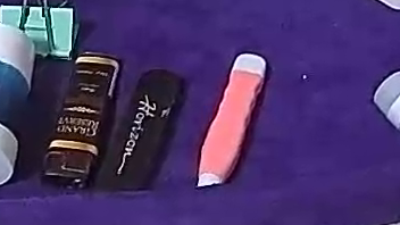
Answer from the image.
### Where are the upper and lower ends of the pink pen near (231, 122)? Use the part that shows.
(256, 53) and (205, 190)

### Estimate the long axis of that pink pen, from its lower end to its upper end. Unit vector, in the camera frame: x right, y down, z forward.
(0.30, -0.75, 0.58)

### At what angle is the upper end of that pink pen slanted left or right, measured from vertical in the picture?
20° right

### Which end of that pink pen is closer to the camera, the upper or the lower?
the lower end

